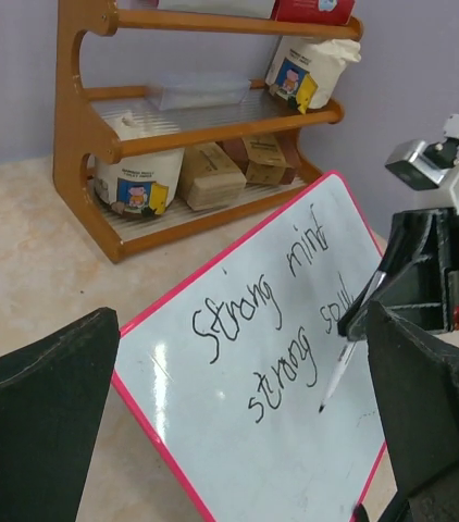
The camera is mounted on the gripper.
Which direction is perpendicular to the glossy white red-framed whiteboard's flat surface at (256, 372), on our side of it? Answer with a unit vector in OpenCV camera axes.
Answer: x=0.65, y=-0.23, z=-0.72
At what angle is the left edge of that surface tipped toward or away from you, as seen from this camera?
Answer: Toward me by 44 deg
